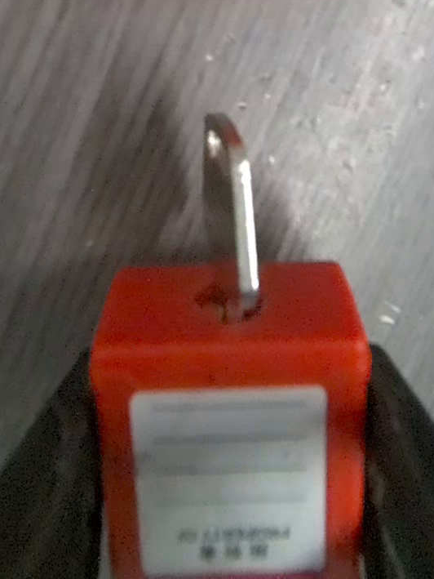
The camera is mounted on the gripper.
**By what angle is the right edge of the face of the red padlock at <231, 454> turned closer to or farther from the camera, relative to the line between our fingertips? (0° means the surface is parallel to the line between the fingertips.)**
2° farther from the camera.

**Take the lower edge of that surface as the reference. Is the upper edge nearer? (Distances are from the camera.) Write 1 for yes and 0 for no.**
1

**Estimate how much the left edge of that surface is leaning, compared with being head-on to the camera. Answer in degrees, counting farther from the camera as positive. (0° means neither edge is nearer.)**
-4

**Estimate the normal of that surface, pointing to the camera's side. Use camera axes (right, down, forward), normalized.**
[0.02, 0.49, -0.87]

